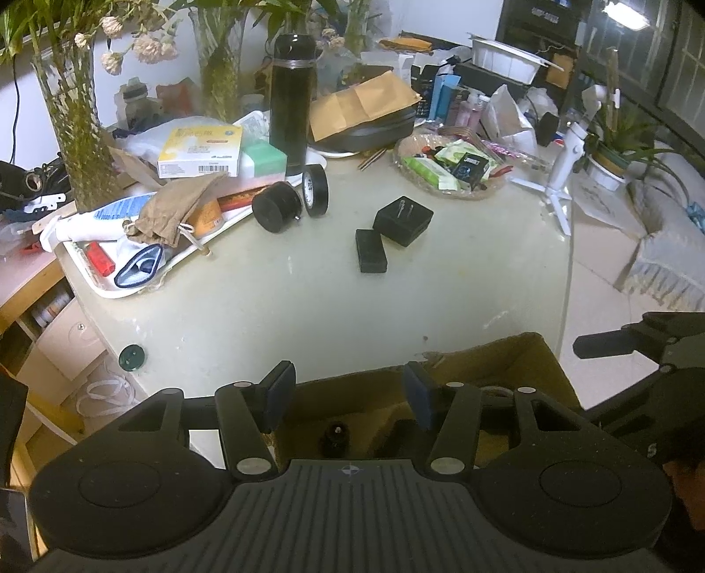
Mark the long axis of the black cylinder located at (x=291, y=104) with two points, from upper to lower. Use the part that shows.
(x=294, y=34) and (x=291, y=175)
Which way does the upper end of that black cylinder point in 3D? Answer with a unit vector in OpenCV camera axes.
[0.10, -0.69, -0.72]
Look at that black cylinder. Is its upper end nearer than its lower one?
Yes
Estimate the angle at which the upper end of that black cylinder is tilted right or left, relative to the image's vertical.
1 deg right
